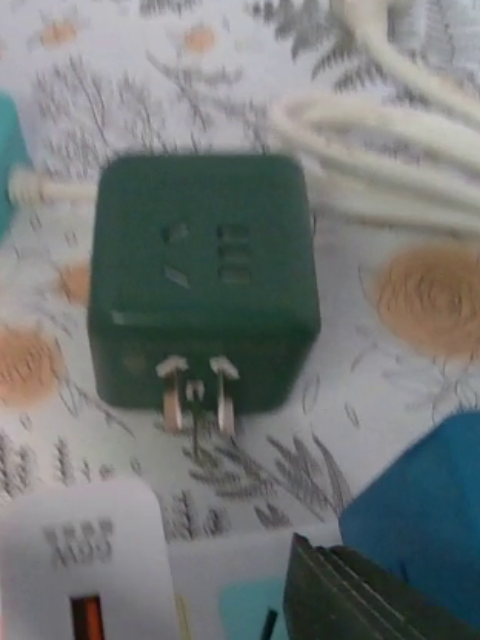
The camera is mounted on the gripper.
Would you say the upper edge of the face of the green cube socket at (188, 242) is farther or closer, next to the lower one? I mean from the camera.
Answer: Farther
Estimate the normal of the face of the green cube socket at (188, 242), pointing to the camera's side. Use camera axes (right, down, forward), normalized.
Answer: x=0.13, y=-0.49, z=-0.86
